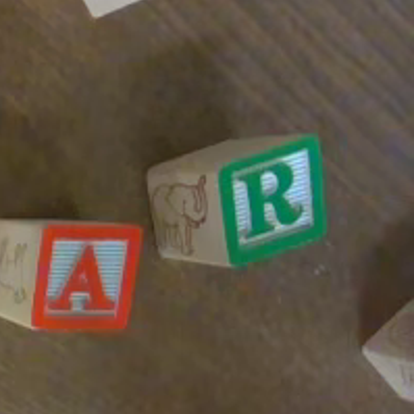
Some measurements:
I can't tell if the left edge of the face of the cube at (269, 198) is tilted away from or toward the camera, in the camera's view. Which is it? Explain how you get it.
Normal (right, down, forward): [0.62, 0.04, -0.78]
Result: toward the camera
